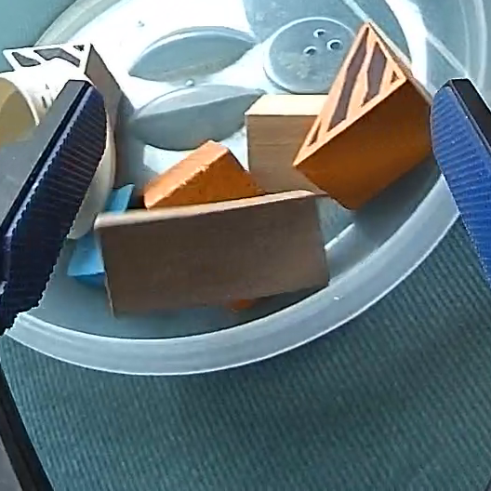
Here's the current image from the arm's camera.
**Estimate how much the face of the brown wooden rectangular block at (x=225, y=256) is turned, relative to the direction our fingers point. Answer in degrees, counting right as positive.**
10

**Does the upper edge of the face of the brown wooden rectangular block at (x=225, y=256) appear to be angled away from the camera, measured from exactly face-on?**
Nope.

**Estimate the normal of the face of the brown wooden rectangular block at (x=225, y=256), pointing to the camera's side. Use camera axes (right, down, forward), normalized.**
x=0.11, y=0.20, z=-0.97

